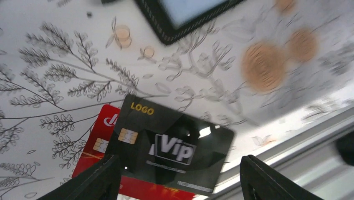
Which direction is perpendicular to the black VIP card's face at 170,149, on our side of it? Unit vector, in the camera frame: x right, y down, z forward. [0.22, 0.07, -0.97]
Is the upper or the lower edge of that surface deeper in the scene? the lower edge
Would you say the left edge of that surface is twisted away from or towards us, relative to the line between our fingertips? towards us
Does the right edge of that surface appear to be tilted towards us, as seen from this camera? no
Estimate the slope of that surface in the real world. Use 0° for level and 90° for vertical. 1°
